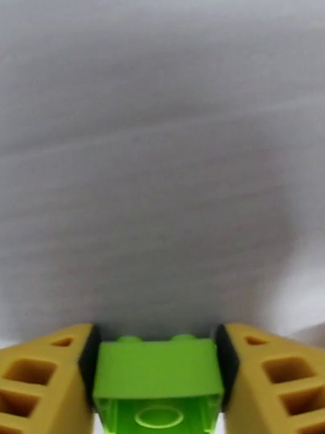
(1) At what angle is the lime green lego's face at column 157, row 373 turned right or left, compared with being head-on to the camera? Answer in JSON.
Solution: {"direction": "left", "degrees": 1}
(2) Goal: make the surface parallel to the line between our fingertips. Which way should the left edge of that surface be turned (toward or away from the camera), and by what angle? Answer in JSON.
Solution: {"turn": "toward", "degrees": 2}
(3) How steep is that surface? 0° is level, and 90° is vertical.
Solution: 82°
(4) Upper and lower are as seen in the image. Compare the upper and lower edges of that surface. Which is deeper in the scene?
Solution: Upper
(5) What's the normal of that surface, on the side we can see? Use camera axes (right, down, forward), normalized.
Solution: x=-0.01, y=-0.84, z=-0.55
